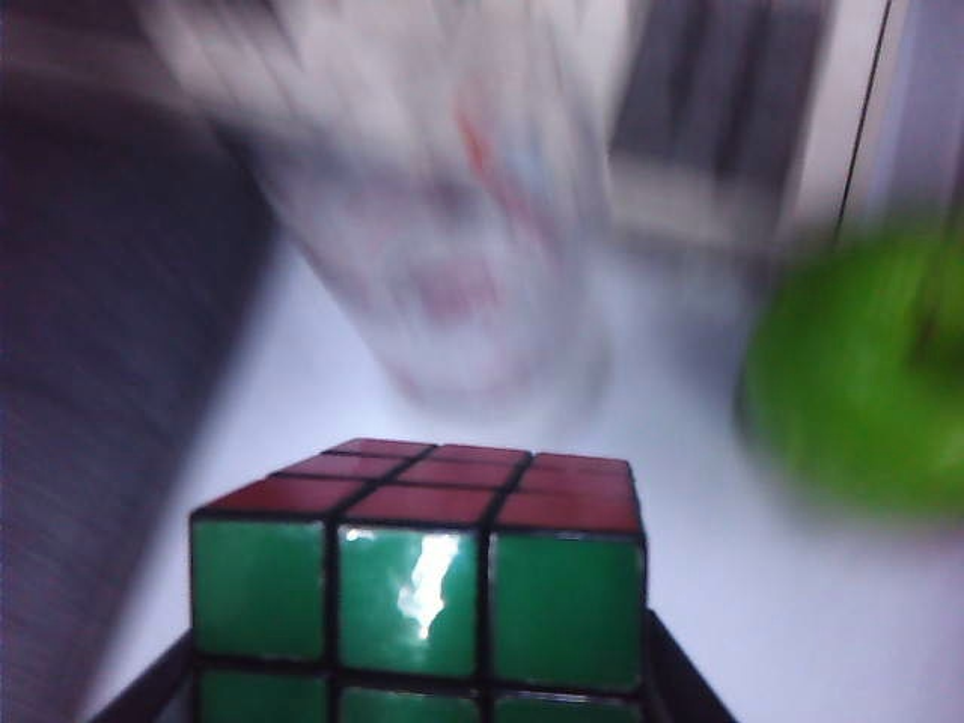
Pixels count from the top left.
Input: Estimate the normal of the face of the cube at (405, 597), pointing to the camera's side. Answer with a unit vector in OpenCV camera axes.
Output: x=-0.10, y=0.09, z=-0.99
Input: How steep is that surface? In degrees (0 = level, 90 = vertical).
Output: 23 degrees.
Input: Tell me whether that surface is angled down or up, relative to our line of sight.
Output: Down.
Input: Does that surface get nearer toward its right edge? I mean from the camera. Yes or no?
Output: Yes.
